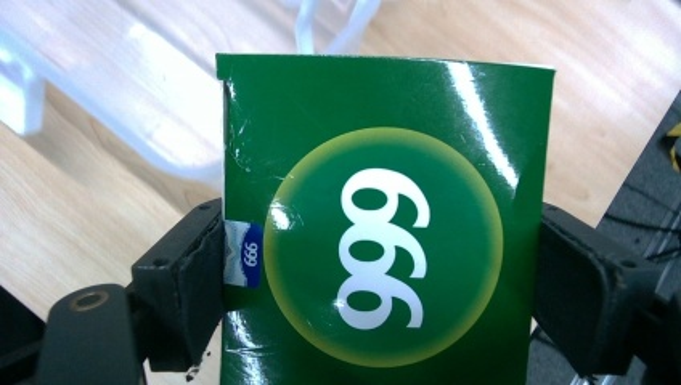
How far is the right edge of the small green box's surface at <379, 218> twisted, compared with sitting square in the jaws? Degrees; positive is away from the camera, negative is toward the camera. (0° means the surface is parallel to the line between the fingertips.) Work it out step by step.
Normal (right, down, forward): x=-0.02, y=0.10, z=-1.00
Line between the fingertips: x=1.00, y=0.01, z=0.01
Result: -2
